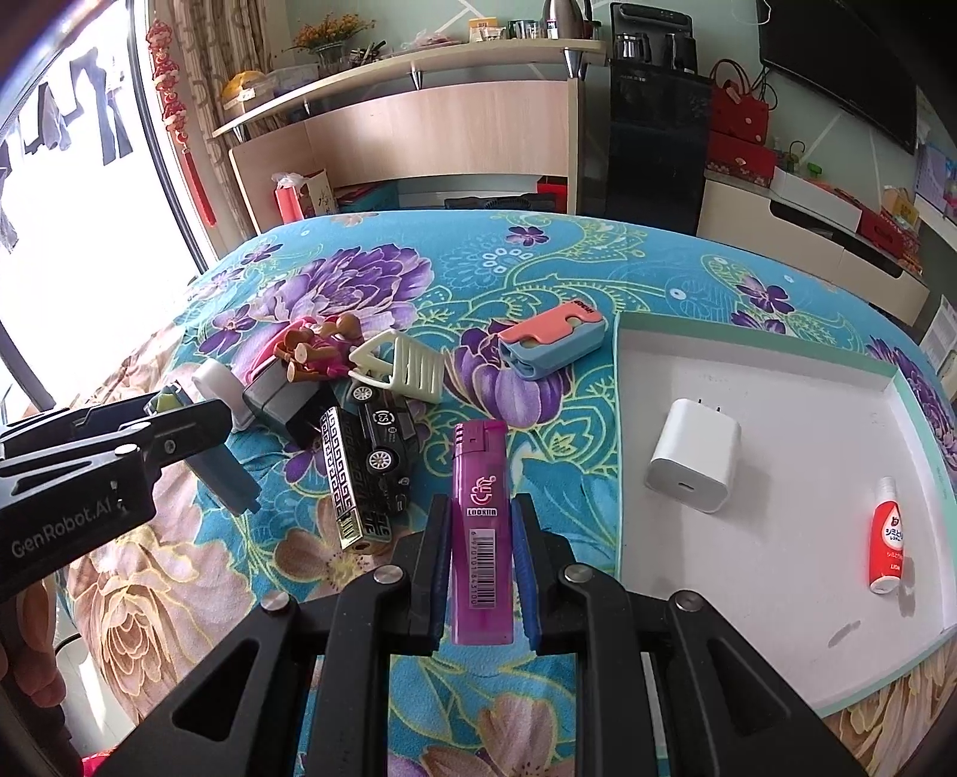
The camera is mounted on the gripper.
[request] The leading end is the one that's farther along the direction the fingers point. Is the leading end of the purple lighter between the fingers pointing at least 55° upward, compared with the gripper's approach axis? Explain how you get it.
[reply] Ends: upper (479,420); lower (486,645)
Axis, lower to upper (right, down, forward): [-0.03, -0.83, 0.56]
Fingers: [-0.01, -0.20, 0.98]
Result: No
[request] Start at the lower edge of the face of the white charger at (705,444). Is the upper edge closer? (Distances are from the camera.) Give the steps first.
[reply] Normal (right, down, forward): [-0.11, -0.69, -0.72]
Result: No
